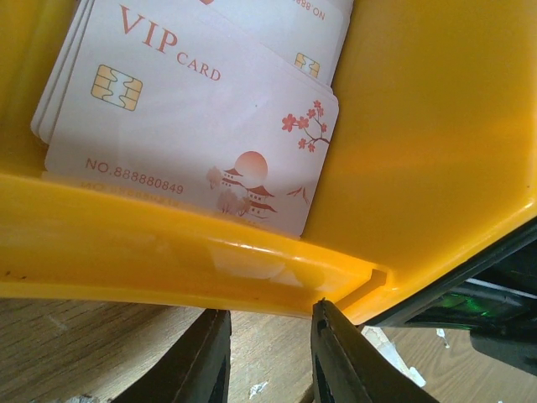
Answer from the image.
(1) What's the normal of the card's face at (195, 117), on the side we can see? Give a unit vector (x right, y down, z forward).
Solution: (0.49, 0.04, -0.87)
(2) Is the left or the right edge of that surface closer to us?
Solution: left
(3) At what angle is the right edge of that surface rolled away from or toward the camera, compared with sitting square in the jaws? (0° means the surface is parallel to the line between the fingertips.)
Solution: 30° away
